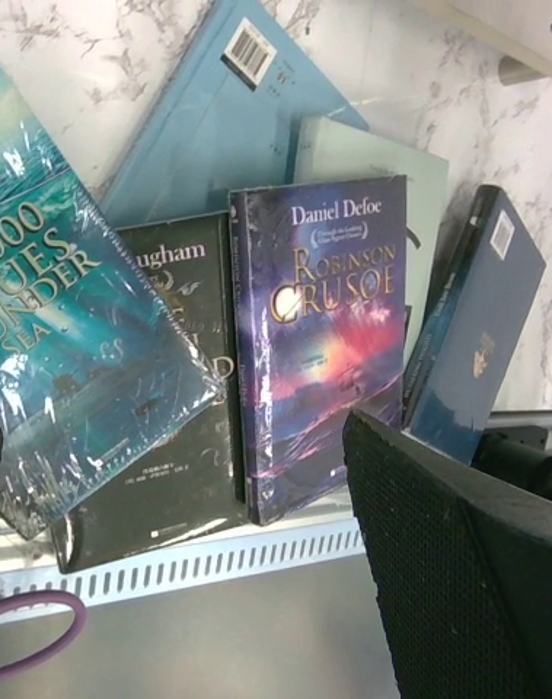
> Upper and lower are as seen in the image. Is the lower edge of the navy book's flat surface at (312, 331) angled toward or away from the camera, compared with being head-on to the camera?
Away.
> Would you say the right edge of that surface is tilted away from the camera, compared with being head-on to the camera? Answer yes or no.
Yes.
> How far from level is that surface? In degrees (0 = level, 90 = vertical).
6 deg.
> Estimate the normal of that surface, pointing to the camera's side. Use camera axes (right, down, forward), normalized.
(0.68, 0.18, -0.71)
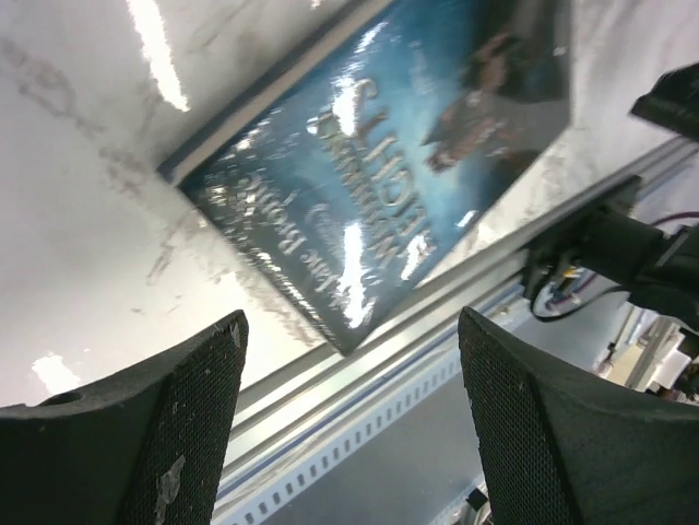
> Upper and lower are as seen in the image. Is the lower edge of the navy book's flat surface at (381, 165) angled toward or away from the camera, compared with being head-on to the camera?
Away.
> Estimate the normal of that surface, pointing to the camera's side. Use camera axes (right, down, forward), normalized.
(0.60, 0.46, -0.65)
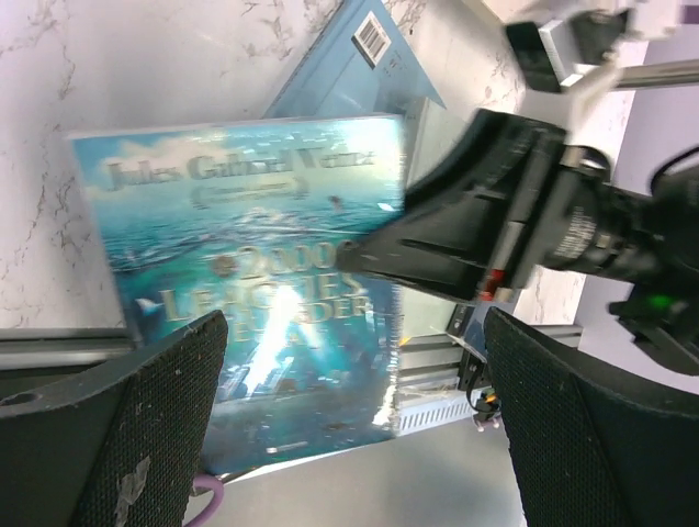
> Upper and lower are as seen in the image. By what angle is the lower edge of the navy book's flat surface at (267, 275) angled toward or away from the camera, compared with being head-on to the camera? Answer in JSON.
{"direction": "away", "degrees": 22}
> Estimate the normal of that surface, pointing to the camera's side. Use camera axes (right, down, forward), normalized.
(0.22, 0.36, -0.91)
